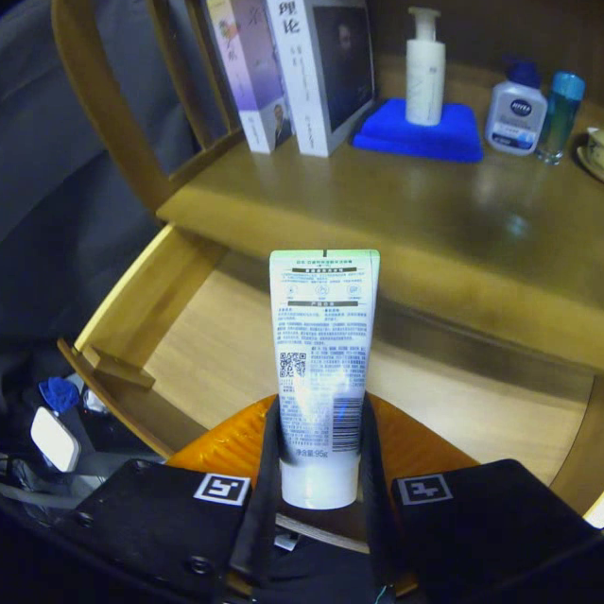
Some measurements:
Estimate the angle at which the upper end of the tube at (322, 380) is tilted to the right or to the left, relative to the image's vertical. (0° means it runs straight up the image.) 2° right
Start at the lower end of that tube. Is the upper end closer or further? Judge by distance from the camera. closer
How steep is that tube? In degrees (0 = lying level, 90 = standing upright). 33°
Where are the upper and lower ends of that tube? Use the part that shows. (326, 248) and (318, 509)
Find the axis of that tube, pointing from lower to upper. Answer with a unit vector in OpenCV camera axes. x=0.02, y=-0.99, z=-0.12
